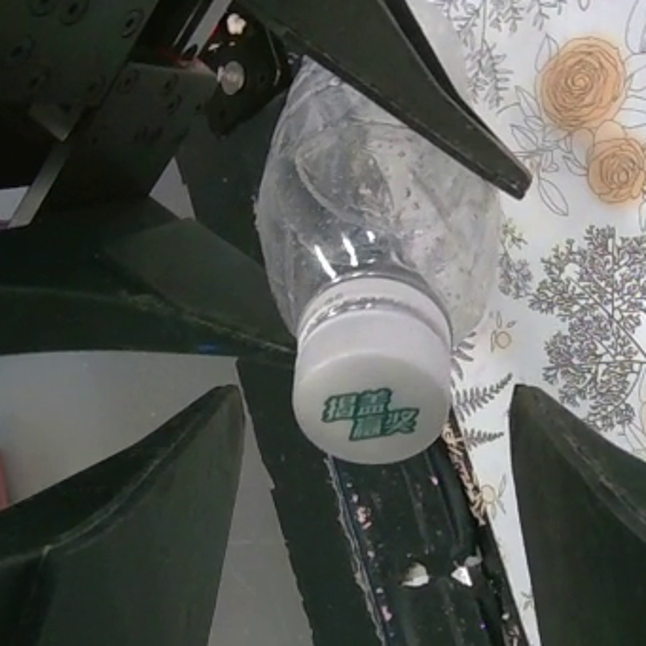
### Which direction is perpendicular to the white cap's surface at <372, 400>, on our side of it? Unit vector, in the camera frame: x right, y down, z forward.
[-0.10, 0.56, -0.82]

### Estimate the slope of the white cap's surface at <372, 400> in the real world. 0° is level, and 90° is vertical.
46 degrees

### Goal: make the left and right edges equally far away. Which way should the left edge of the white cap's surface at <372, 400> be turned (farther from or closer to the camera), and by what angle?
turn it 3 degrees closer to the camera

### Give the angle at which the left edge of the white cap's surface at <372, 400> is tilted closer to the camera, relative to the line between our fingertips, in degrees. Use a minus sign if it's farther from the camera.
-2

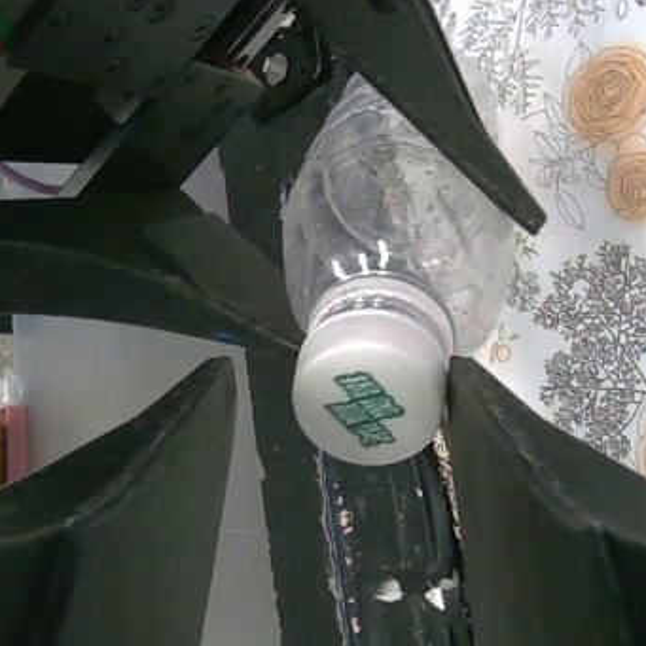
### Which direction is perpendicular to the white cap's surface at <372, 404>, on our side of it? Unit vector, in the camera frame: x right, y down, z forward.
[-0.16, 0.46, -0.87]

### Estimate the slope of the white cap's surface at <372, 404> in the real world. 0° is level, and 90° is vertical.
47 degrees

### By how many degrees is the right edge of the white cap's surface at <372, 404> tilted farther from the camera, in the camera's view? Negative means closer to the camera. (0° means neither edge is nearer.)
-7

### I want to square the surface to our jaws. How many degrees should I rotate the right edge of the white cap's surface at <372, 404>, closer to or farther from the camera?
turn it 7 degrees farther from the camera

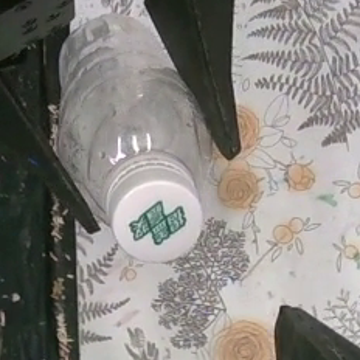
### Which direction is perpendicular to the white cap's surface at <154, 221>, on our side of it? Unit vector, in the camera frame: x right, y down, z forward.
[0.15, 0.35, -0.92]

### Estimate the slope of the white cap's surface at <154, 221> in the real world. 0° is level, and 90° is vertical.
48 degrees

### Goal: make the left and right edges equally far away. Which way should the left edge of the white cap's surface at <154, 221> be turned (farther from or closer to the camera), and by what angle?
turn it 7 degrees farther from the camera

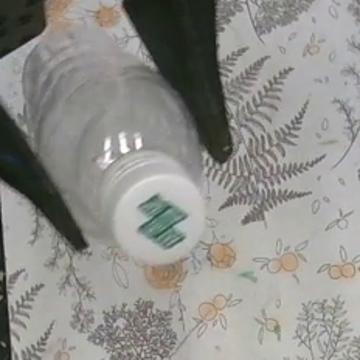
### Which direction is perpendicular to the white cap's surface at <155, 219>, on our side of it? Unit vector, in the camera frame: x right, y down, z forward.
[0.23, 0.29, -0.93]

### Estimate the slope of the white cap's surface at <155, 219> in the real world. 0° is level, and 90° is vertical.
51 degrees

